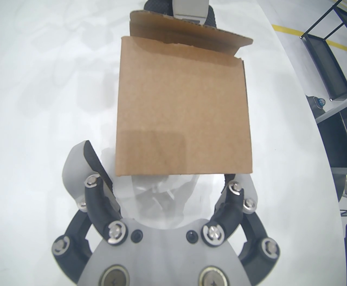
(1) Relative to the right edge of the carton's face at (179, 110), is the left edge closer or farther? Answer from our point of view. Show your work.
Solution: Normal (right, down, forward): (0.20, -0.16, -0.97)
Result: Closer
